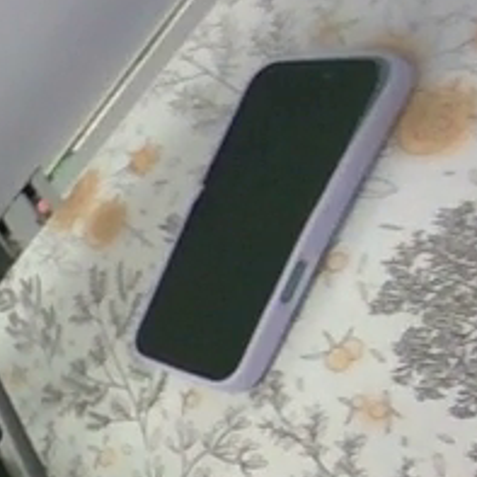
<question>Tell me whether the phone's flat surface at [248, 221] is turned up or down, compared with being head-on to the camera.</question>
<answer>up</answer>
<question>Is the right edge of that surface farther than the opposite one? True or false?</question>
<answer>false</answer>
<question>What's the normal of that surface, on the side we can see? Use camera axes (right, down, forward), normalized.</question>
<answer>[-0.69, -0.31, -0.66]</answer>
